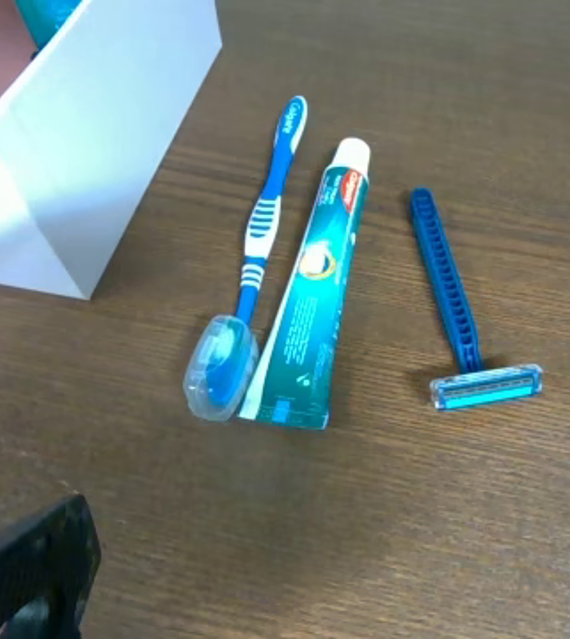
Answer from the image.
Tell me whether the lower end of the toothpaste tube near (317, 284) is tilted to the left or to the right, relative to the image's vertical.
To the left
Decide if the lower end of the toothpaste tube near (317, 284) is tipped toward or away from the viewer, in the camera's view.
Toward the viewer
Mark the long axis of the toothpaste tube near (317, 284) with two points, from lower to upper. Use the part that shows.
(277, 426) and (357, 139)
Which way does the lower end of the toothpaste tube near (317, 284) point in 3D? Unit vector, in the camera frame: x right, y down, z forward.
x=-0.26, y=0.88, z=-0.40
